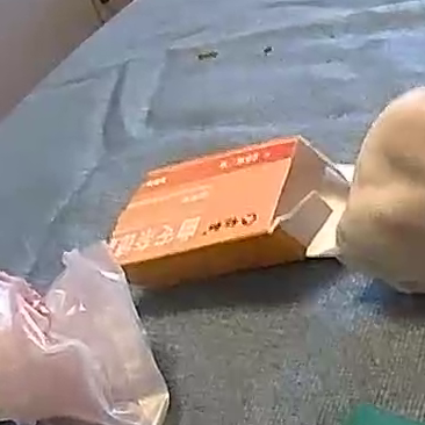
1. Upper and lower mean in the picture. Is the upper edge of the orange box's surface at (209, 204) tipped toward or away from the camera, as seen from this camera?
away
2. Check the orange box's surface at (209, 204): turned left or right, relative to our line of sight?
left
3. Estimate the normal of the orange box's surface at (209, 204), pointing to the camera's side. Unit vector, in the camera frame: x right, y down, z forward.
[-0.45, -0.72, -0.52]
